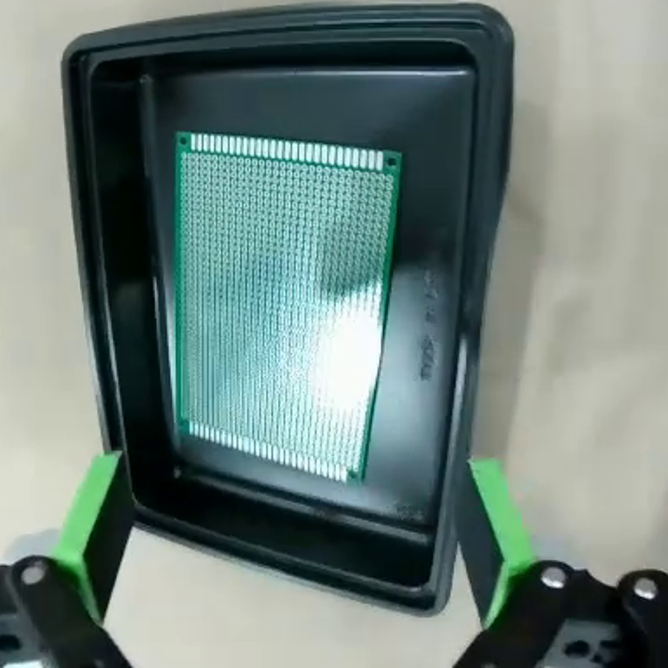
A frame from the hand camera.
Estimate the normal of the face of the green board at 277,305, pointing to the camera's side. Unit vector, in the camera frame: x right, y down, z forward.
x=-0.34, y=0.35, z=-0.87
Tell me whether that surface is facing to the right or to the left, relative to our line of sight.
left
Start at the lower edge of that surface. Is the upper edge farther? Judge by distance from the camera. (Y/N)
N
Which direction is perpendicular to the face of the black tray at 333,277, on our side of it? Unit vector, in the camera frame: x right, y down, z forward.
x=-0.34, y=0.35, z=-0.87
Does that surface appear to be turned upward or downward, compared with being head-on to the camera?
down
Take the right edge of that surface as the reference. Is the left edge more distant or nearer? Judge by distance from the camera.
more distant
